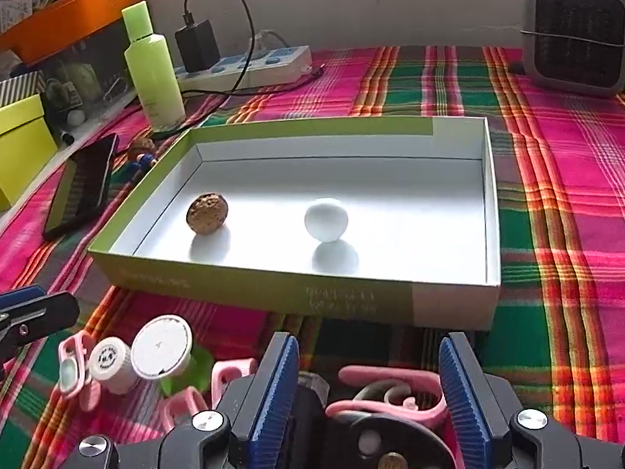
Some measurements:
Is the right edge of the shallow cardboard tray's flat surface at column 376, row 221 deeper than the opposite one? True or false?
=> false
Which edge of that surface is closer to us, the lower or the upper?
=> the lower edge
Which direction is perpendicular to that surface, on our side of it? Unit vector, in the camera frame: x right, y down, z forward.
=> [-0.21, -0.71, -0.67]
